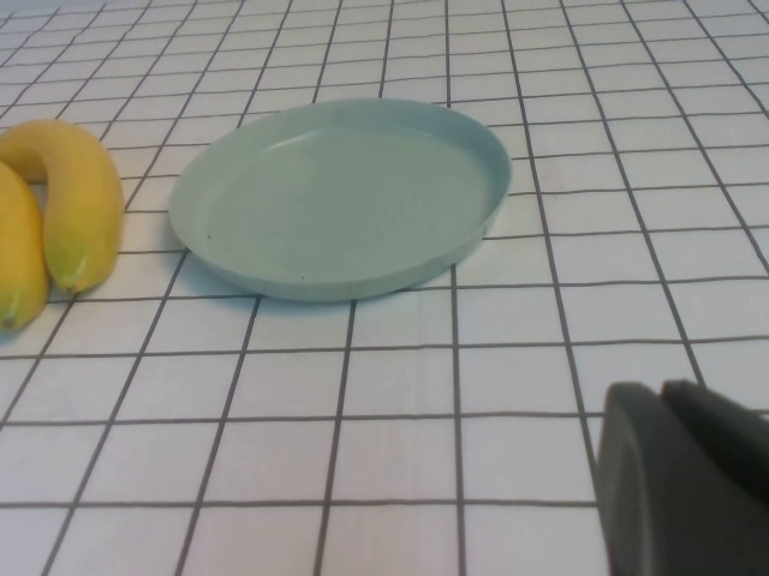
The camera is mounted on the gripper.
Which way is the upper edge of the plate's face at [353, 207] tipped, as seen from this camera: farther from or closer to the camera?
farther
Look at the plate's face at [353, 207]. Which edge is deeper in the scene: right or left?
left
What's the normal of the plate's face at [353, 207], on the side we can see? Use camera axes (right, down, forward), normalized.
x=-0.08, y=-0.75, z=-0.65
